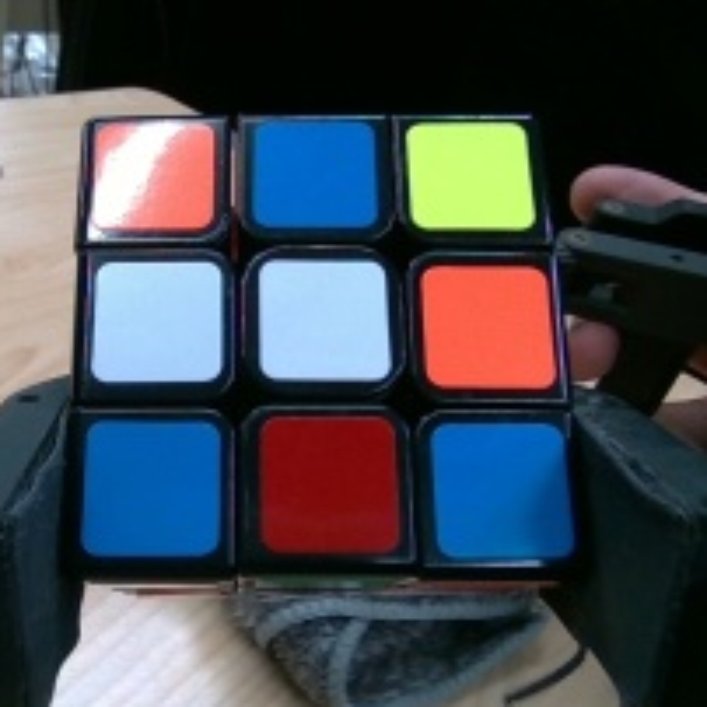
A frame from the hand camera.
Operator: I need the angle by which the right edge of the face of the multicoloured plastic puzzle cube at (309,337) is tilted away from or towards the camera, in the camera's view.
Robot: Away by 3°
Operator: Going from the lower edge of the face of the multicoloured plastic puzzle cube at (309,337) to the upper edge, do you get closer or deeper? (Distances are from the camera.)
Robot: Deeper
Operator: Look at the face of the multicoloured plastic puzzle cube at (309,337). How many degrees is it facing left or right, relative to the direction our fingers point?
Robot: Left by 4°
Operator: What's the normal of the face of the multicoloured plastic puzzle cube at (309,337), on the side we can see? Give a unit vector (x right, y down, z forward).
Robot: (0.10, -0.33, -0.94)
